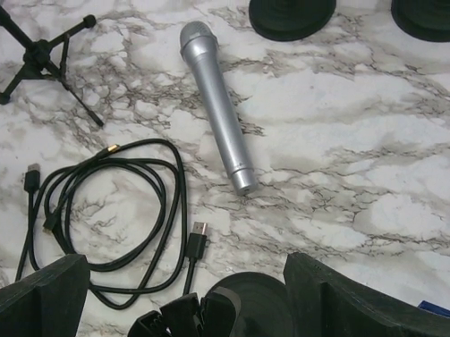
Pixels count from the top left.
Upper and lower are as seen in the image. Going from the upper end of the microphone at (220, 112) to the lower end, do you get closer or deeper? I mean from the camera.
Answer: Closer
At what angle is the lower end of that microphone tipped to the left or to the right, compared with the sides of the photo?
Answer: To the right by 19 degrees
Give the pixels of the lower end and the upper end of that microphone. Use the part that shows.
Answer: (248, 193) and (188, 23)
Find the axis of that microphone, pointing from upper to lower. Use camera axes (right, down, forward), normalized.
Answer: [0.30, 0.87, -0.39]
